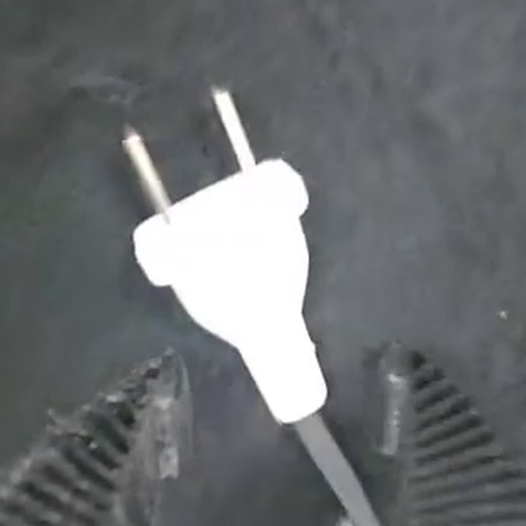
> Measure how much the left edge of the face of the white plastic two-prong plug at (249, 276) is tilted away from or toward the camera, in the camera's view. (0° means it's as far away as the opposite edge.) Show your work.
Normal (right, down, forward): x=0.03, y=0.38, z=-0.92
Result: toward by 1 deg
